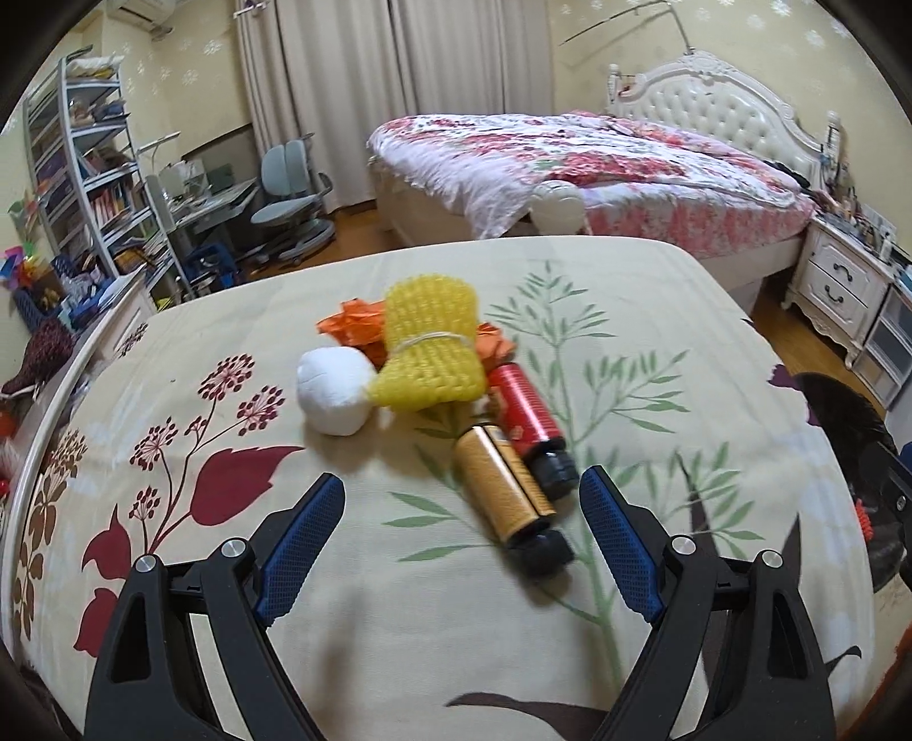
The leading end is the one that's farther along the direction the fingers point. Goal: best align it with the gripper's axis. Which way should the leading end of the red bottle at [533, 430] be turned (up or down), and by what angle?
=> turn it down by 35°
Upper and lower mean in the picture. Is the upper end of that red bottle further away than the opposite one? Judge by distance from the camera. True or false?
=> true
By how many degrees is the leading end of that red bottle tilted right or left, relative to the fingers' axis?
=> left by 23°
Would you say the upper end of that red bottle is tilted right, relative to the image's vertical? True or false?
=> false
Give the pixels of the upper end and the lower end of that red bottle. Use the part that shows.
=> [497, 367] and [567, 494]
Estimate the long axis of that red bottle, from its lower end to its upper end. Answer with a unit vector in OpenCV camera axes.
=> x=-0.33, y=-0.71, z=0.63
